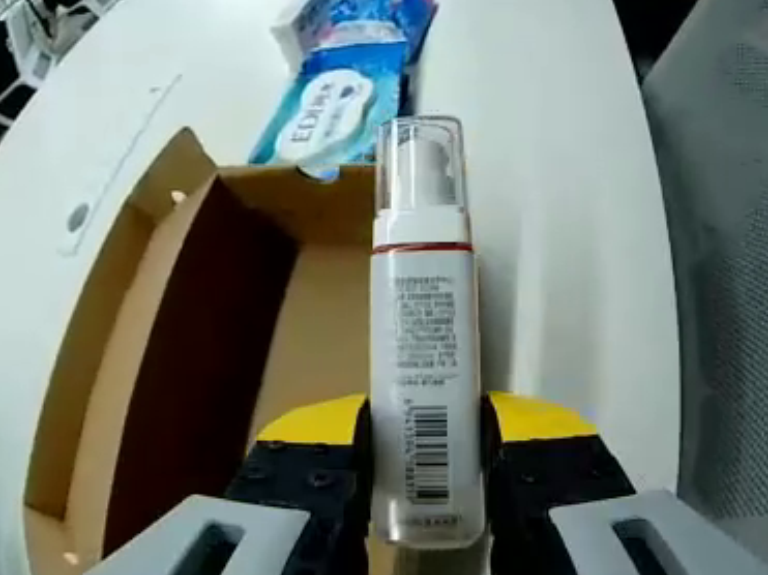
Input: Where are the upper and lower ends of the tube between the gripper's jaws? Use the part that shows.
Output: (x=419, y=116) and (x=426, y=548)
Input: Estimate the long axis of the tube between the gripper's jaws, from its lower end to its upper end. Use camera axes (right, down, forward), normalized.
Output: (0.01, -0.97, 0.24)
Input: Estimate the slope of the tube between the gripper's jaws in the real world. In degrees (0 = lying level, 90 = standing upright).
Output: 11 degrees
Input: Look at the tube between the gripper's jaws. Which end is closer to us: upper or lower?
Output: lower
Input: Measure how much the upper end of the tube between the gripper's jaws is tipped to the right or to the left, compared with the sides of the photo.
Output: left by 1 degree
